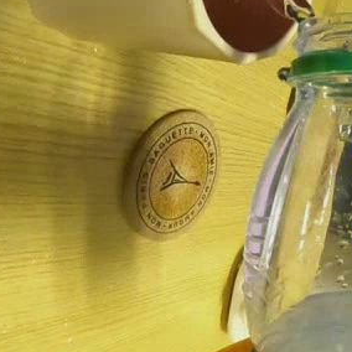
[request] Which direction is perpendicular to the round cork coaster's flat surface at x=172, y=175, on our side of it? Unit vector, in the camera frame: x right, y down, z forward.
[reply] x=0.75, y=0.19, z=-0.63
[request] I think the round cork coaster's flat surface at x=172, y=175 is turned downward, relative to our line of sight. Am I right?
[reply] Yes
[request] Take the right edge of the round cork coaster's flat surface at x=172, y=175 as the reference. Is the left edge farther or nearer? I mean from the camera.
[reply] Nearer
